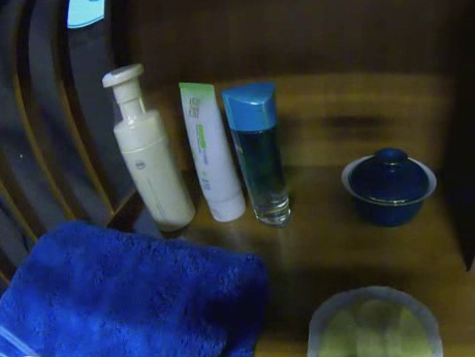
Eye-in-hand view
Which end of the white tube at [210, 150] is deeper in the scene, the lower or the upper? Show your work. Ends: lower [234, 220]; upper [193, 79]
Axis, upper to lower (right, down, forward): [0.24, 0.85, 0.48]
Result: Lower
